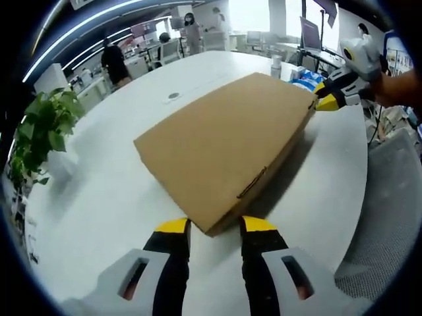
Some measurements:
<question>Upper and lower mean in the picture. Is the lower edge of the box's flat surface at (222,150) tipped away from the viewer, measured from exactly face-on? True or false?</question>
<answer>false</answer>
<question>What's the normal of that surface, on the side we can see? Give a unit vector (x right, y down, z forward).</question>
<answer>x=-0.11, y=-0.57, z=-0.82</answer>
